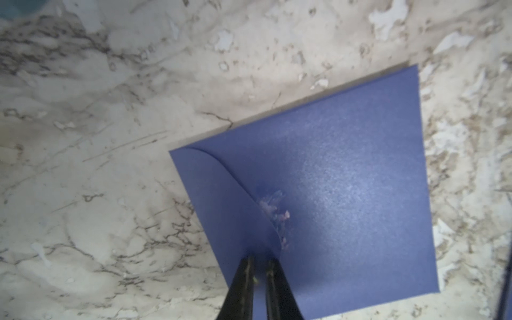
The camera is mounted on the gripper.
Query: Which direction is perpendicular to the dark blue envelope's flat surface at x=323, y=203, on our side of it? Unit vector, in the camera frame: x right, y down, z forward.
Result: [-0.03, 0.19, -0.98]
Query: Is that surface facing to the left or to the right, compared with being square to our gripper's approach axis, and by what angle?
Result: to the left by 1 degree
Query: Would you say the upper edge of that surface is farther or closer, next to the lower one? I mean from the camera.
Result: closer
